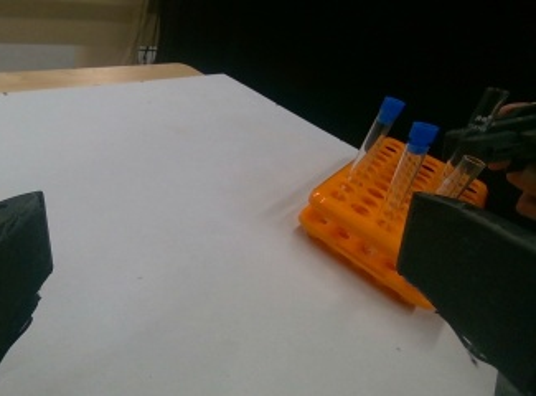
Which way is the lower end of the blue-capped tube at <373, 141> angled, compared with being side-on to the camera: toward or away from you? away
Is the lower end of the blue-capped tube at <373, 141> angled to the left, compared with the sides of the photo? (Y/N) Y
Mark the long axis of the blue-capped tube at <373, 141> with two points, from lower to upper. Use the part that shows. <351, 181> and <396, 99>
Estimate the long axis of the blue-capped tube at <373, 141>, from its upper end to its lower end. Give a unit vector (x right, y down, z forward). [-0.28, 0.76, 0.59]
